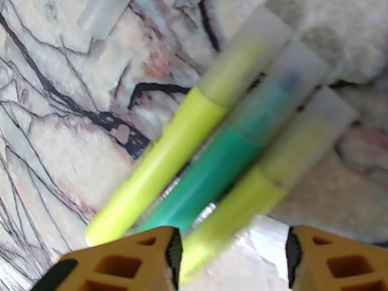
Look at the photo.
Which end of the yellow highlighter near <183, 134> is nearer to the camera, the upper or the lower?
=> the upper end
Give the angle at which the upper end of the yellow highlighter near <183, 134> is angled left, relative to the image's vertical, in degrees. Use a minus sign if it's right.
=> -39
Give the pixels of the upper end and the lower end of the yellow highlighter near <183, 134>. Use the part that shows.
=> <277, 16> and <92, 247>
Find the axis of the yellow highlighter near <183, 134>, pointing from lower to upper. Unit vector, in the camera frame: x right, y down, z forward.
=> x=0.58, y=-0.71, z=-0.39
